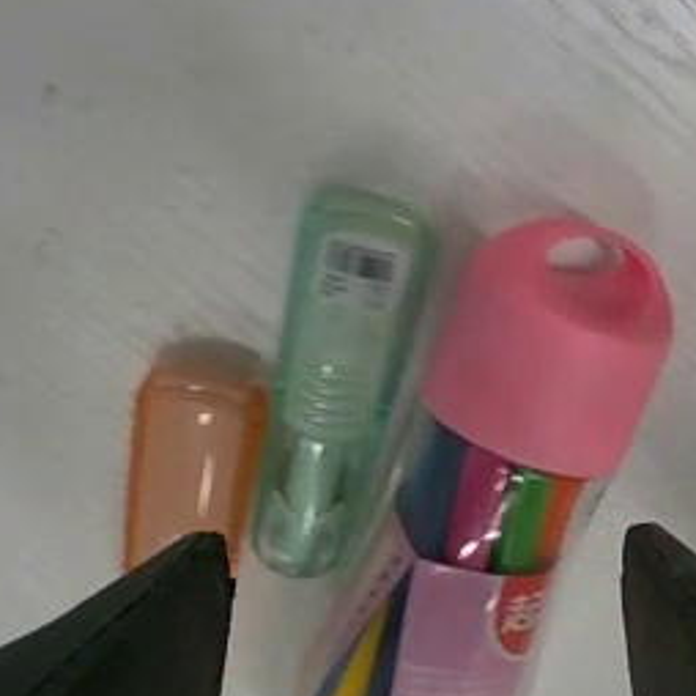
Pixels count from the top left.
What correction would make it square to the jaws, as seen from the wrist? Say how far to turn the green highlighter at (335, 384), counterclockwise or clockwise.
turn it 17 degrees CCW
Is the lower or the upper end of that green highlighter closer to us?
upper
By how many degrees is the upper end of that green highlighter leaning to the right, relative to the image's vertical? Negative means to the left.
13
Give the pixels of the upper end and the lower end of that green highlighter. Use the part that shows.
(379, 193) and (292, 576)
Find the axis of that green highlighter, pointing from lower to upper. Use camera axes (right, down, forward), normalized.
(0.21, -0.90, -0.39)
